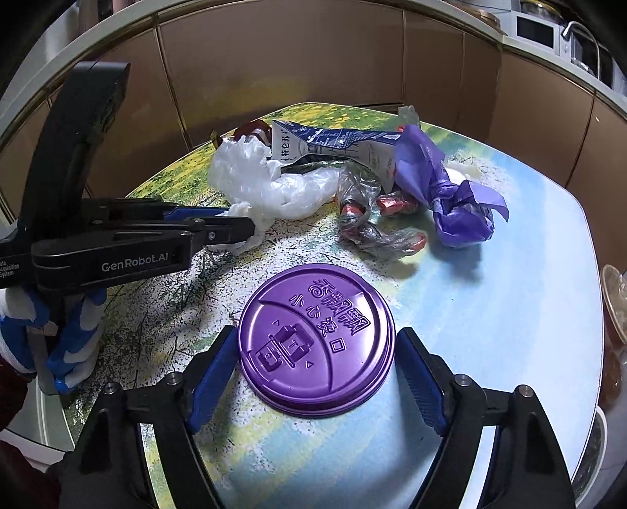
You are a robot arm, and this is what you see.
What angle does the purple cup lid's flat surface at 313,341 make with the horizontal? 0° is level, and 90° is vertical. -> 6°.
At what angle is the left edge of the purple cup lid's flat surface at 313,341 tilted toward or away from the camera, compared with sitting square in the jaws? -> 9° away.
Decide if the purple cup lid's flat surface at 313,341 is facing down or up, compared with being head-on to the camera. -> Up.
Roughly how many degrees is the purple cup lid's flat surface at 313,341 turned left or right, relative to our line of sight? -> 10° left.
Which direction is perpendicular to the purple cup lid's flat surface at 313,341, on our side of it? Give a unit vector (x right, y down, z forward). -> x=-0.17, y=-0.58, z=-0.79
